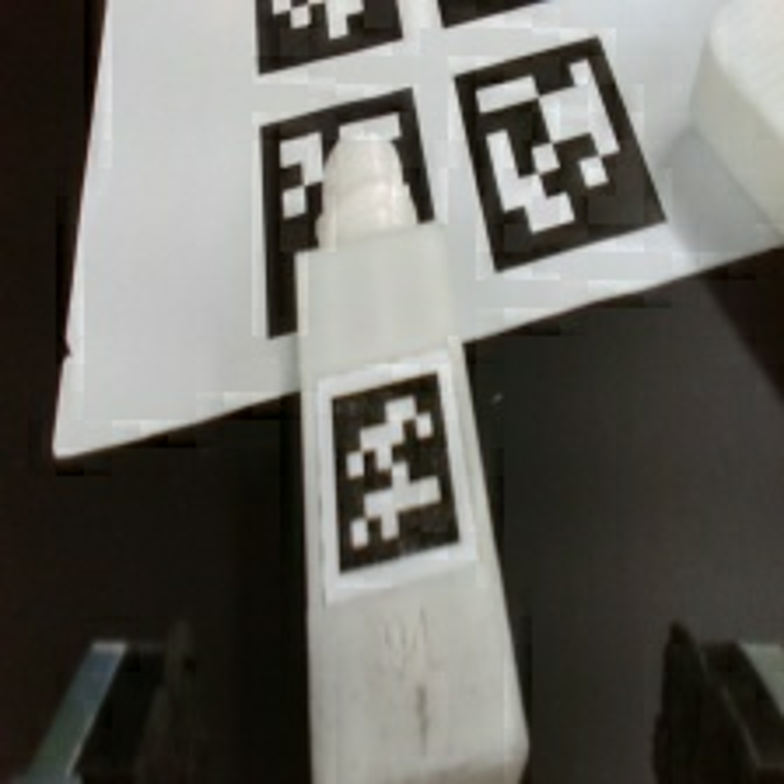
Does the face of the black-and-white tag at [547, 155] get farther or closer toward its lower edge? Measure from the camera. Closer
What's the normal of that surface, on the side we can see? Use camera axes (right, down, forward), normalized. x=-0.05, y=-0.58, z=-0.81
